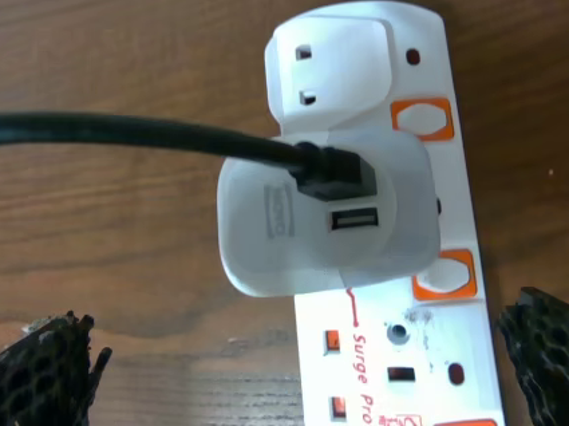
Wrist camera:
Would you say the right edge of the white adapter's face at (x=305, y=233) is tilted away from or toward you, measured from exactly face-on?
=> toward me
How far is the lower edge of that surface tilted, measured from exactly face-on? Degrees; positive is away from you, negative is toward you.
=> -1
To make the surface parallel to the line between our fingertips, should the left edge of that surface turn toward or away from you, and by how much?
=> turn it toward me by 18°
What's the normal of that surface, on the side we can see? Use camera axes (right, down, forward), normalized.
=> (-0.30, -0.06, -0.95)
